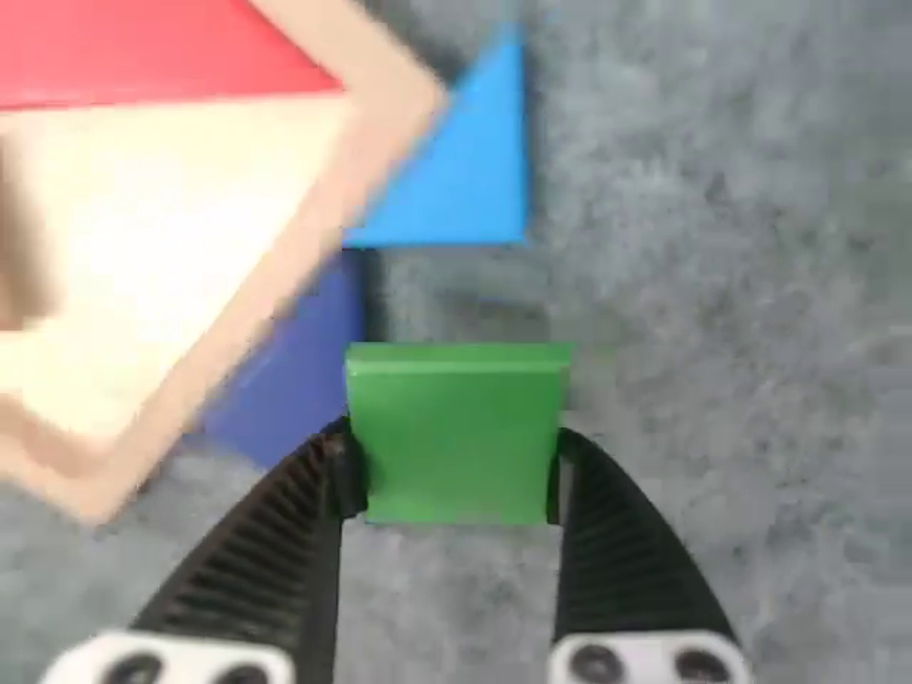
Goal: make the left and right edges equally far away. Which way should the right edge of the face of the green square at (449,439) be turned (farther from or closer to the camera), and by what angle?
turn it 3 degrees farther from the camera
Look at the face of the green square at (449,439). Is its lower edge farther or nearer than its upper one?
farther
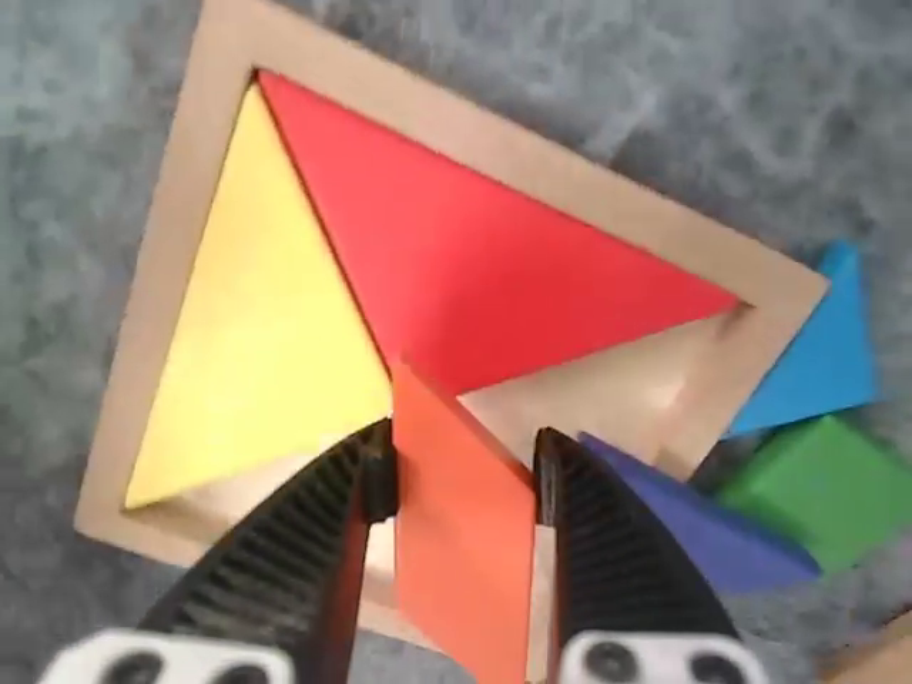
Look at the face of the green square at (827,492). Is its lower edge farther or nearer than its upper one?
farther
